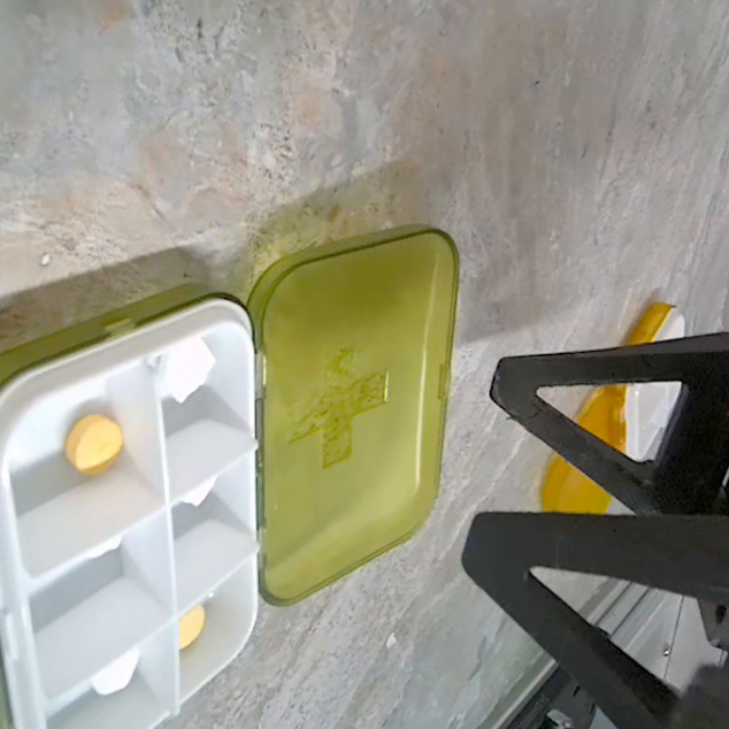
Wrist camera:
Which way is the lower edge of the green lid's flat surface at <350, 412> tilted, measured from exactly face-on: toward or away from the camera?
away

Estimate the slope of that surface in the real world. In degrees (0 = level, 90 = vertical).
1 degree

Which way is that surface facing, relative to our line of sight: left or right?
right

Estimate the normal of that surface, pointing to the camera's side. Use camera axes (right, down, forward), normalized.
x=0.75, y=0.33, z=-0.57

